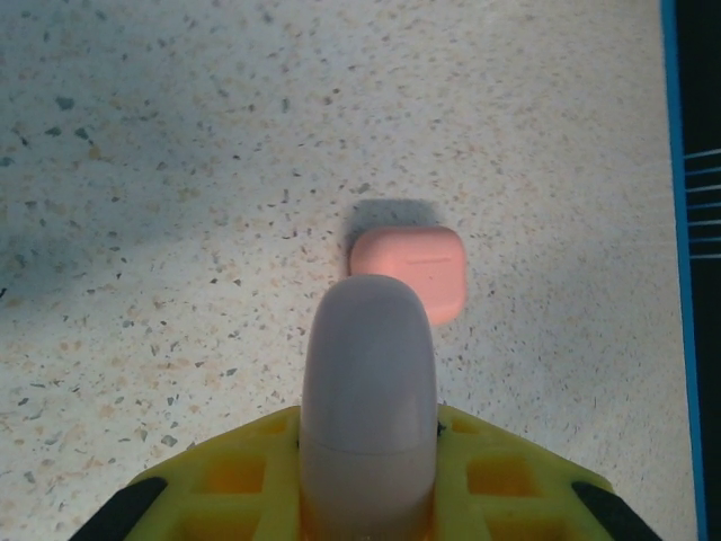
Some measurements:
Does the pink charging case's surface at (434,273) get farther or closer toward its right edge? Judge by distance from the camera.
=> farther
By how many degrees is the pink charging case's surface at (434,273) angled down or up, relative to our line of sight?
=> down by 3°
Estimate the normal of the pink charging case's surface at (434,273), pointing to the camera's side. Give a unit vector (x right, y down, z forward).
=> x=0.61, y=0.03, z=-0.80
